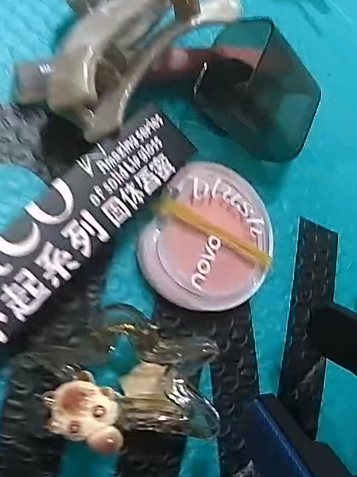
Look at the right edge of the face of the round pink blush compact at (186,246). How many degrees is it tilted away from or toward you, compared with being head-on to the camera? Away by 24 deg.
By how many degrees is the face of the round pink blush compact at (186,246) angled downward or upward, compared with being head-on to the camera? Up by 10 deg.
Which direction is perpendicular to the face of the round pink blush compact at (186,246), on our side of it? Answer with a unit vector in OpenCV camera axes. [0.39, -0.18, -0.90]
